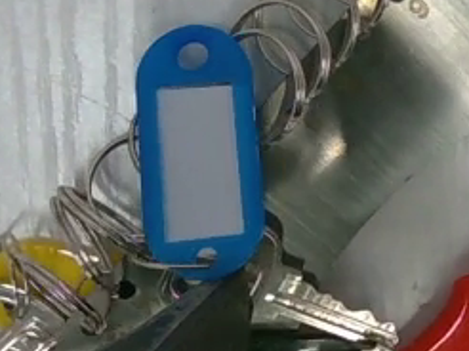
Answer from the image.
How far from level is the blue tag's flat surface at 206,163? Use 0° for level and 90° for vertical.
16°
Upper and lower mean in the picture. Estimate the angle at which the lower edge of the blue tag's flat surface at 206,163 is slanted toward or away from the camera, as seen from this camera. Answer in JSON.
{"direction": "toward", "degrees": 3}
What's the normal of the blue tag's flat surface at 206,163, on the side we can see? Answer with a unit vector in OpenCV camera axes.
[0.01, -0.04, -1.00]
